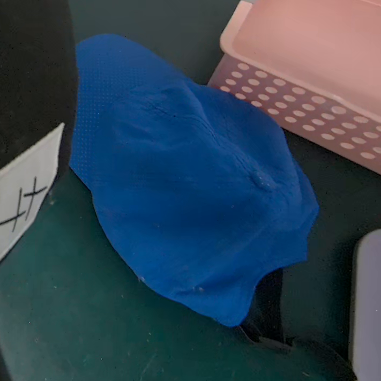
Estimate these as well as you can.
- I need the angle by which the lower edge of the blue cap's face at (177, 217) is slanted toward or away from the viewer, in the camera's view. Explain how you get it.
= Normal (right, down, forward): x=-0.28, y=0.07, z=-0.96
Result: away by 7 degrees
